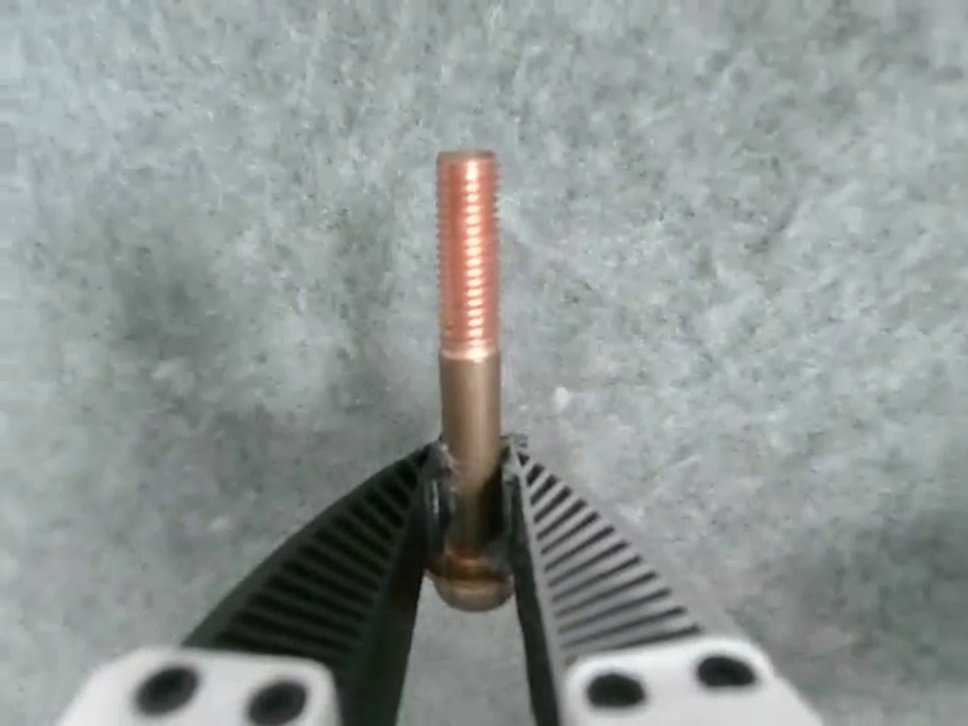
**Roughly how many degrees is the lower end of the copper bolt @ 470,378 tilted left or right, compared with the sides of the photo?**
0°

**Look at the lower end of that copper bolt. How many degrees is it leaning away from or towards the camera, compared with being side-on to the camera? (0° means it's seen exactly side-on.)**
Away by 21°

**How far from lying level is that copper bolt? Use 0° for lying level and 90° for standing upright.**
4°

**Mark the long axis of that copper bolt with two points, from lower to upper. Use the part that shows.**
471,608 and 469,151

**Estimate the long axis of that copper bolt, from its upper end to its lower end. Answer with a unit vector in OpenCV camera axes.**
x=0.00, y=0.95, z=0.30

